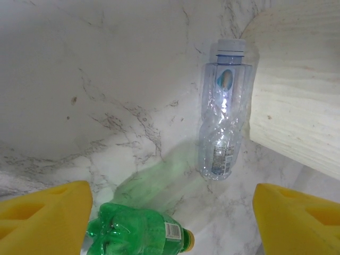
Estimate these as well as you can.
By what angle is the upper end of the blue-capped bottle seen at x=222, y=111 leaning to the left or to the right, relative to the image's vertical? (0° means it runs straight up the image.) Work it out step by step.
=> Ends: upper x=233, y=39; lower x=212, y=179
Result: Right by 8 deg
